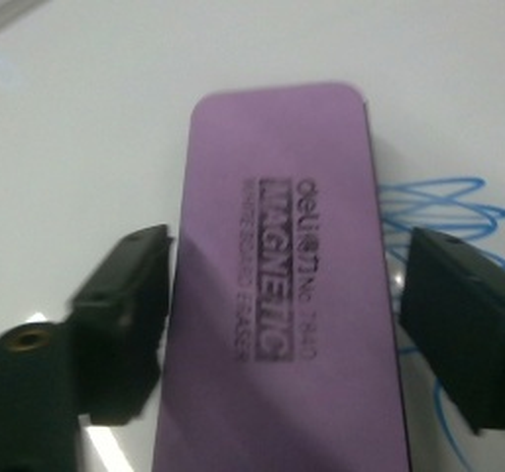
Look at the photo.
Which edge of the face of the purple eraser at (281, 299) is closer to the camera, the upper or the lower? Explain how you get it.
Normal (right, down, forward): x=-0.06, y=-0.41, z=-0.91
Result: lower
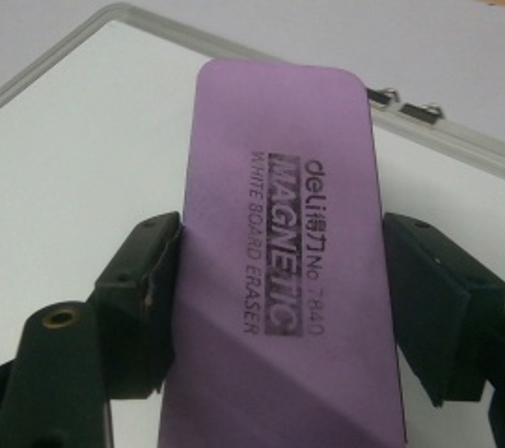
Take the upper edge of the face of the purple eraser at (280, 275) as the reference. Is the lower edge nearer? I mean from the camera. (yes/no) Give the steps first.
Normal (right, down, forward): x=0.06, y=-0.40, z=-0.92
Result: yes
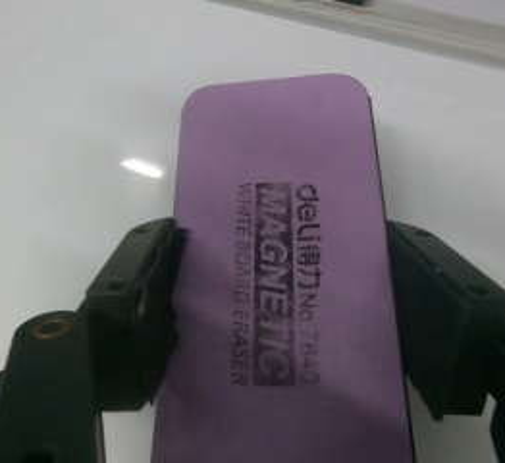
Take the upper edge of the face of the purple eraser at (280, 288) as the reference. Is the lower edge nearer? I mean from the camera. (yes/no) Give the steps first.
Normal (right, down, forward): x=-0.11, y=-0.32, z=-0.94
Result: yes
